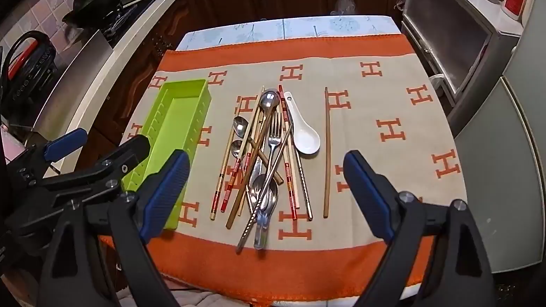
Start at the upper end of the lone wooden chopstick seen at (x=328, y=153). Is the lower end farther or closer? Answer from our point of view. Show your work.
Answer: Ends: lower (x=325, y=218); upper (x=326, y=87)
Axis, upper to lower (right, down, forward): x=-0.13, y=0.91, z=-0.40
Result: Closer.
